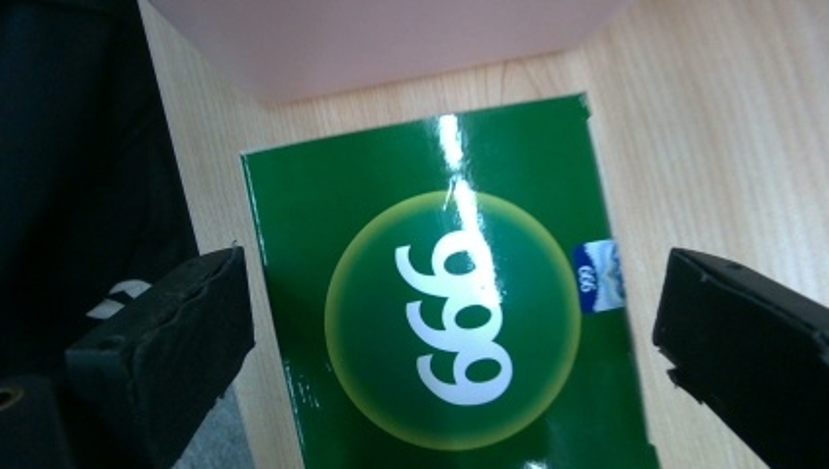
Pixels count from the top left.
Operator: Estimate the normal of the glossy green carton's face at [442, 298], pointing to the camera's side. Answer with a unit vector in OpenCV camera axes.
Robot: [0.04, -0.01, -1.00]
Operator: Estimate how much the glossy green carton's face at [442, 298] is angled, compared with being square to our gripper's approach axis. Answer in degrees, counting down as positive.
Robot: -19
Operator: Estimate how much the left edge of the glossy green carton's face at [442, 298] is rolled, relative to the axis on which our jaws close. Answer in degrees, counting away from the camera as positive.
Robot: -2
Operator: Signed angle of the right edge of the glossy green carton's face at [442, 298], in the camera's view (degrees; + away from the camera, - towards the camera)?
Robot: 6
